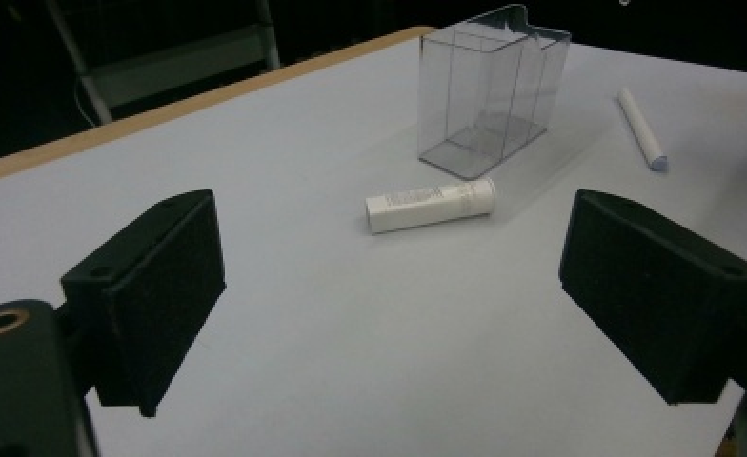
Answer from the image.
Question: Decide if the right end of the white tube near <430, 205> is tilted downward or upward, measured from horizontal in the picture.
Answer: Up

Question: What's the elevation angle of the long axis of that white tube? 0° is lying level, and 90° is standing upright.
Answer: 3 deg

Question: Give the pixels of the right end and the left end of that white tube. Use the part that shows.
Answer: <495, 195> and <368, 215>

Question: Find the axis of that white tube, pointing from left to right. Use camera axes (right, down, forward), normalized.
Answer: [0.99, -0.15, 0.05]

